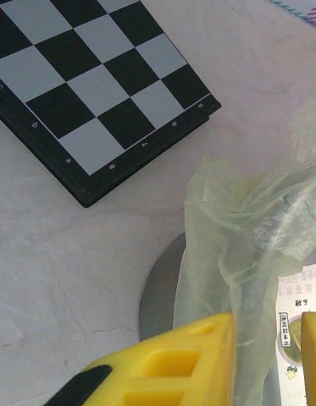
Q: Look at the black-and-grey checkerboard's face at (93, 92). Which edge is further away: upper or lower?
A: upper
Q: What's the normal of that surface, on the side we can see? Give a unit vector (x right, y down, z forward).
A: x=0.21, y=-0.14, z=-0.97
